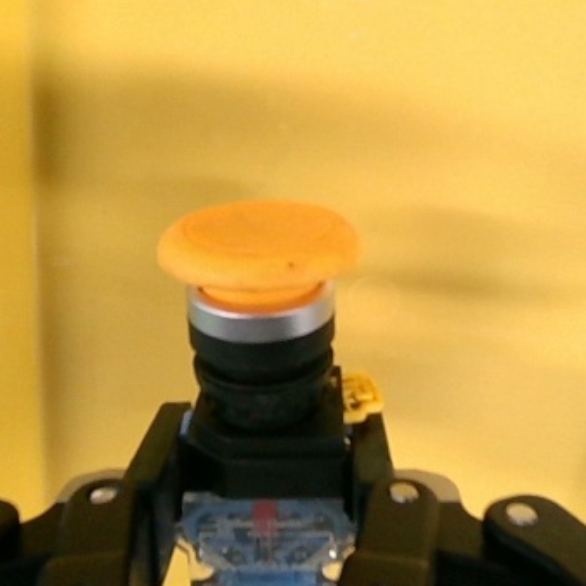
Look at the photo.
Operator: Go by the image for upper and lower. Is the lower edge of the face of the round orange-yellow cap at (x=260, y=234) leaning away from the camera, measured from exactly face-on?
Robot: no
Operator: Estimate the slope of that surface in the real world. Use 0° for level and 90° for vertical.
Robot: 86°
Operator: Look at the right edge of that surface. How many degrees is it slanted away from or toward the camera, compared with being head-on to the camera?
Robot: toward by 3°
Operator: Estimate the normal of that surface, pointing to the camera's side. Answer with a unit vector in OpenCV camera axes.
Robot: [0.00, -0.85, -0.52]
